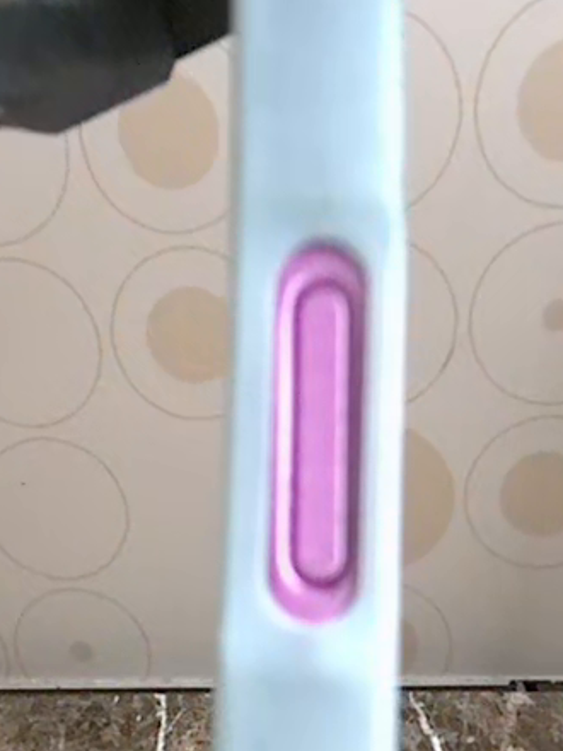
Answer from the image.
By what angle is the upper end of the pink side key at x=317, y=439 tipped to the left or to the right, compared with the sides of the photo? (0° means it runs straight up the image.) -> right by 2°
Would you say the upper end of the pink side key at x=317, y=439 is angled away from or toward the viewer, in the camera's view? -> away
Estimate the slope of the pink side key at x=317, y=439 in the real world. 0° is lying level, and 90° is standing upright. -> 47°
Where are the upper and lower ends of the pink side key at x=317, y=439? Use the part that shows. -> x=322, y=241 and x=312, y=625
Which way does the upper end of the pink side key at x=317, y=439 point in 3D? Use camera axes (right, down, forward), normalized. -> (0.03, -0.94, 0.34)
